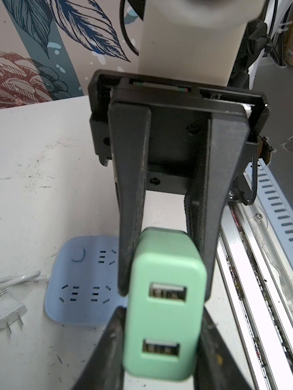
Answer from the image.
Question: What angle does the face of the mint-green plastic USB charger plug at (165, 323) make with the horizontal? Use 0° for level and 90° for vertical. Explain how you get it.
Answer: Normal (right, down, forward): [-0.03, 0.09, -1.00]
Up: [-0.12, -0.56, -0.82]
Result: 40°

